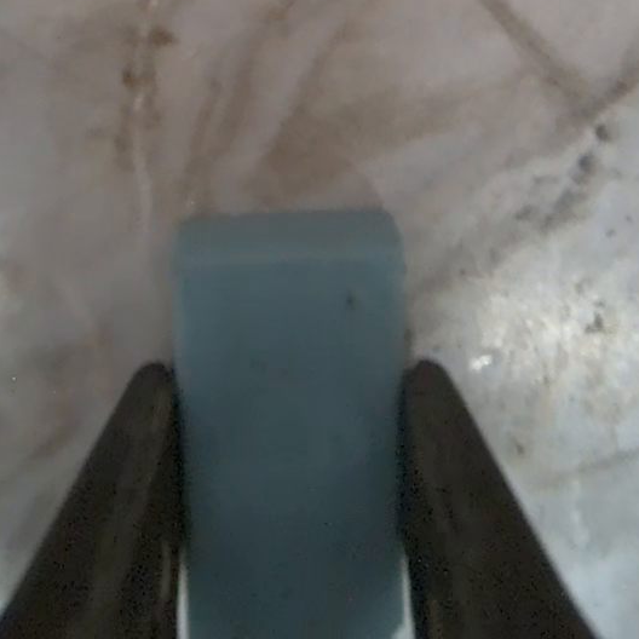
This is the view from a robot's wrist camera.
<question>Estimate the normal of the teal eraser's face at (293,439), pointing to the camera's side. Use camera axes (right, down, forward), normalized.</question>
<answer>x=0.06, y=0.40, z=-0.91</answer>
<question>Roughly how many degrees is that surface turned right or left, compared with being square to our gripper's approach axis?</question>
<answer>2 degrees right.</answer>
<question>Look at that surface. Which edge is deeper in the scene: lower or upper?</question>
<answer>Lower.</answer>
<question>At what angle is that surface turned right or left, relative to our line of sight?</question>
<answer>2 degrees right.</answer>
